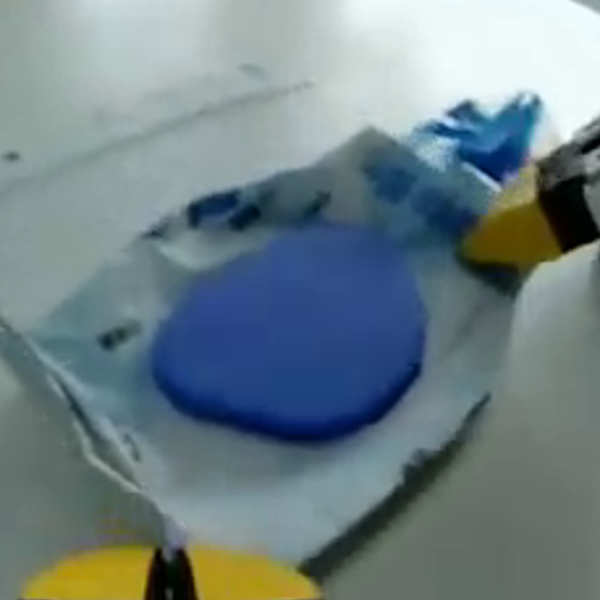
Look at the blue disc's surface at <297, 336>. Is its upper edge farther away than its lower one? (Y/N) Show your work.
Normal (right, down, forward): x=0.18, y=-0.69, z=-0.70
Result: Y
